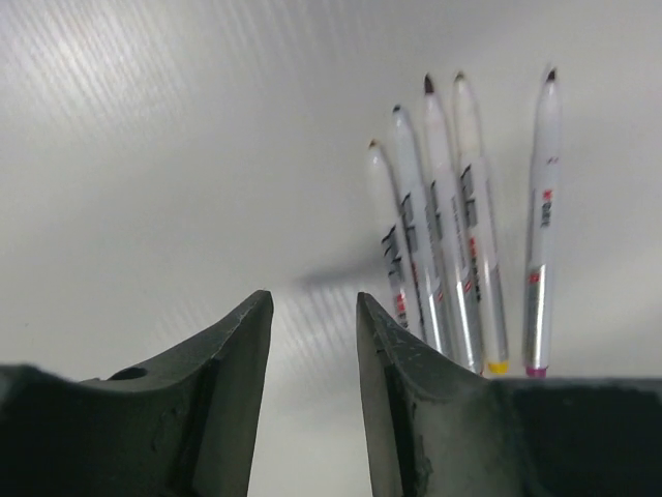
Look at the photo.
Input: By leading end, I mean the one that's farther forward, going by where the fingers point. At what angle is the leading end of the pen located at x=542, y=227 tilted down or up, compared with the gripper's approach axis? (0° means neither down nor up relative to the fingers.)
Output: Up by 58°.
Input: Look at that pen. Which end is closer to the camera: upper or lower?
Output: The upper end.
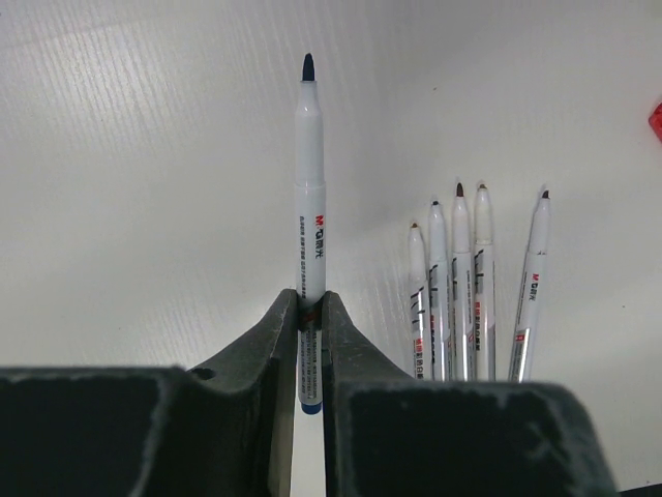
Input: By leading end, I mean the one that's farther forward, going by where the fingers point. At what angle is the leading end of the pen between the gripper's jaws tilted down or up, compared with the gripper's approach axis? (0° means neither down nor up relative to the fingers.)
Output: Up by 59°.
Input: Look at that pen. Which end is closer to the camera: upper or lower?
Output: The upper end.
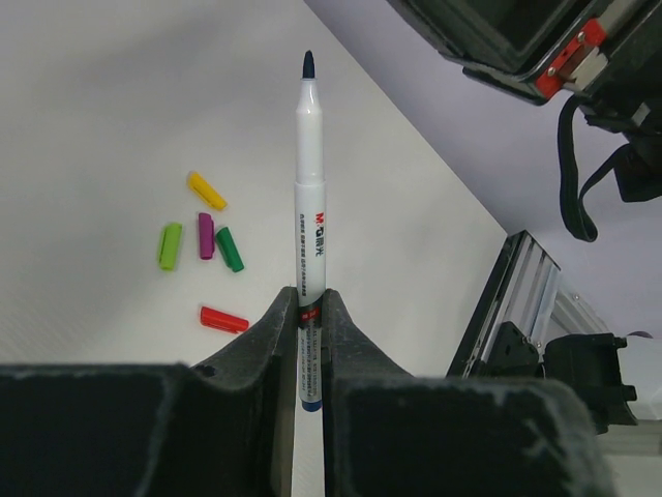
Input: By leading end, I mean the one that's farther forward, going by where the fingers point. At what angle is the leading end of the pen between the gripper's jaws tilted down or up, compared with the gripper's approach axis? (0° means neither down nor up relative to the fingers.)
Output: Up by 67°.
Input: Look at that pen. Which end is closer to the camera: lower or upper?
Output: The upper end.
